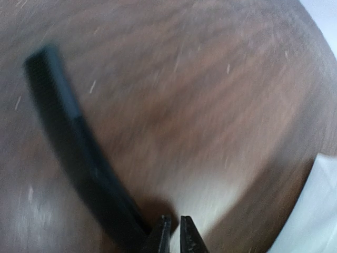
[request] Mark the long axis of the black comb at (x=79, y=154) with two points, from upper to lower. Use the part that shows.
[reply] (x=38, y=49) and (x=140, y=248)
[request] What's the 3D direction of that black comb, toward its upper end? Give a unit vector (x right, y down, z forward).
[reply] [-0.48, -0.88, 0.00]
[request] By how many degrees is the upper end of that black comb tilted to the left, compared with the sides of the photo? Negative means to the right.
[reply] 27
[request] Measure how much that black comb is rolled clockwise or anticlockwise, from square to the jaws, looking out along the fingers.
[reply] Anticlockwise by 31°.
